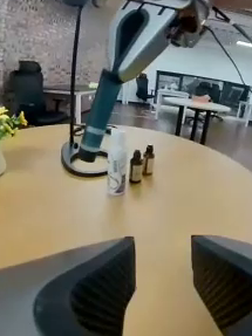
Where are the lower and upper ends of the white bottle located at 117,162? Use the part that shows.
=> 116,194 and 118,129
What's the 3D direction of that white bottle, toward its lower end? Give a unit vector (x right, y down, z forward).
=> (-0.03, 0.92, 0.40)
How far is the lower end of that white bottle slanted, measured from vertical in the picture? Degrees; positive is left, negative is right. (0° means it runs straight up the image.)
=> 1
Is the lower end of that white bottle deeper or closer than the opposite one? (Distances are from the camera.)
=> Deeper
